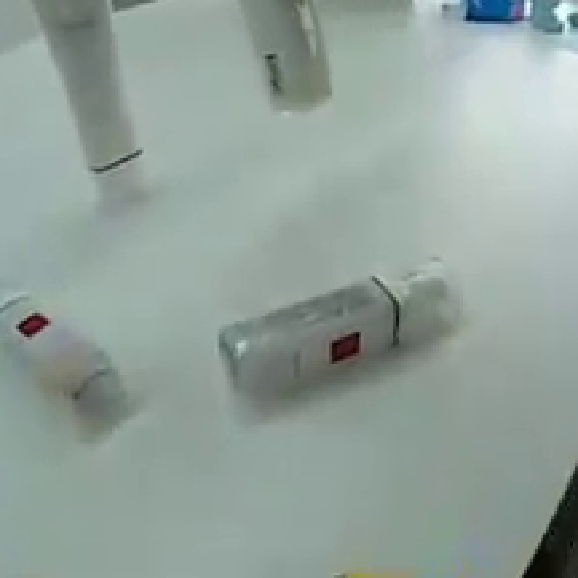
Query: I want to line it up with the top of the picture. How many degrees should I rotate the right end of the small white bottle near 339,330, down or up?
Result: turn it down by 19 degrees
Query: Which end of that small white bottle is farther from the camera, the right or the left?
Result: right
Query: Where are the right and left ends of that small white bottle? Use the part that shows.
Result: 450,292 and 227,368
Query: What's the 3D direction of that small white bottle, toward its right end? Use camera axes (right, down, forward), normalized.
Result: x=0.91, y=-0.28, z=0.30
